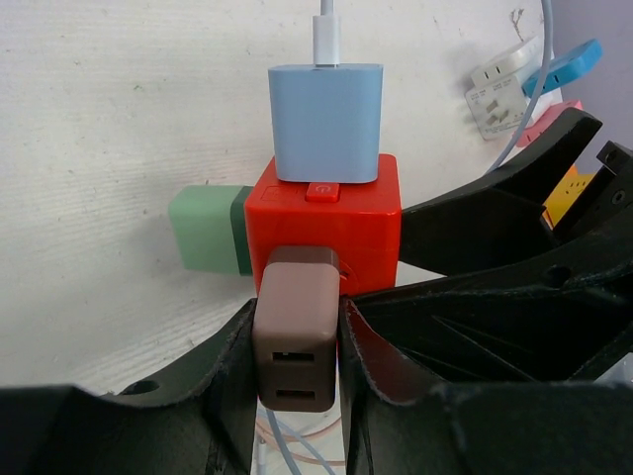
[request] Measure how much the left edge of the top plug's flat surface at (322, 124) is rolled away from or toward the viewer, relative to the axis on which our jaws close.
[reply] 6 degrees away from the viewer
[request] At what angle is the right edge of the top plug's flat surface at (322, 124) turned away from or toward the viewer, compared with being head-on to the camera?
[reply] 6 degrees toward the viewer
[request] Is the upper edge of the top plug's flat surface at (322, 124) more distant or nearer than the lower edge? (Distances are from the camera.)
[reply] nearer
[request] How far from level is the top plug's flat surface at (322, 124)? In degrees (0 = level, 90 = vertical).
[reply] 52 degrees
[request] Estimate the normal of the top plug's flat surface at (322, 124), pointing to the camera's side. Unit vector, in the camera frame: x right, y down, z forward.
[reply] (-0.11, 0.51, -0.85)
